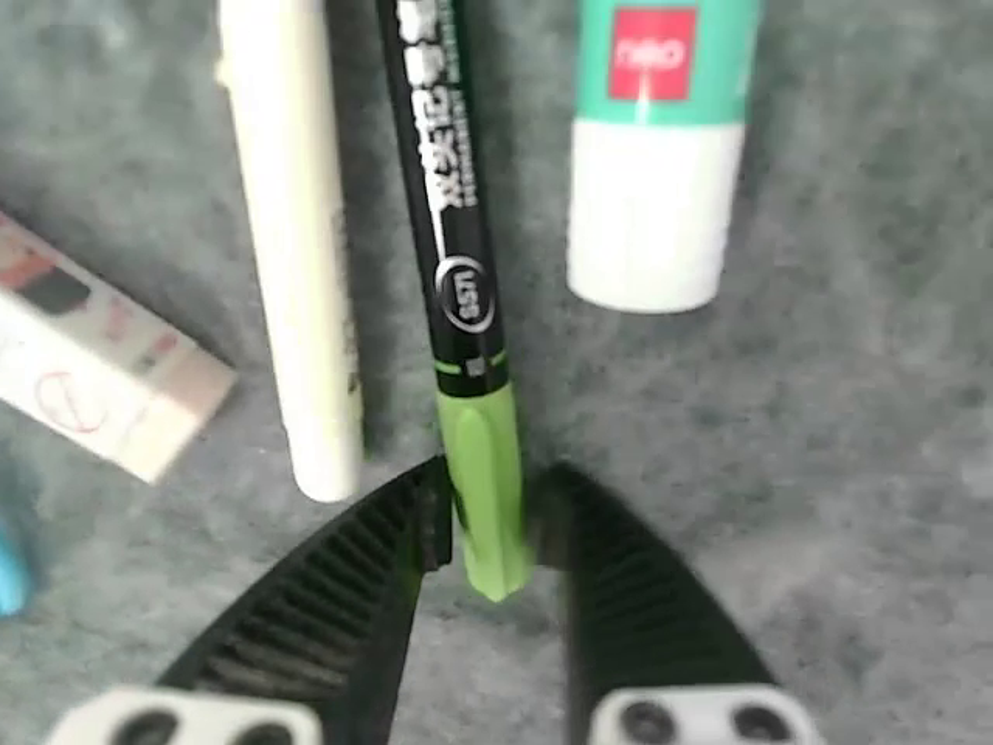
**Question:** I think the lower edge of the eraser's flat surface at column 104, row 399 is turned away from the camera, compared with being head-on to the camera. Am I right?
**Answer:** yes

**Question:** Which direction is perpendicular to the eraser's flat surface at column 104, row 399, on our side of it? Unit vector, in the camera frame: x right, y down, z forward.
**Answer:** [-0.02, 0.45, -0.89]

